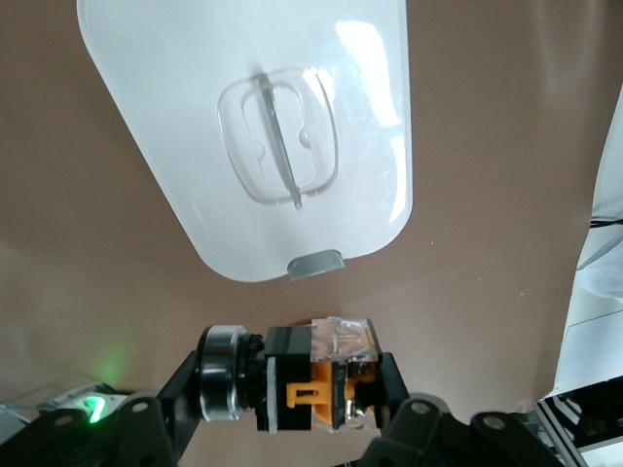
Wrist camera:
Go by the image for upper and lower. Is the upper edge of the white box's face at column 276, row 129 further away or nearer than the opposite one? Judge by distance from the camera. Nearer.
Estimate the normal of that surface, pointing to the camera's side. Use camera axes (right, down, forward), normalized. x=0.15, y=0.61, z=-0.78
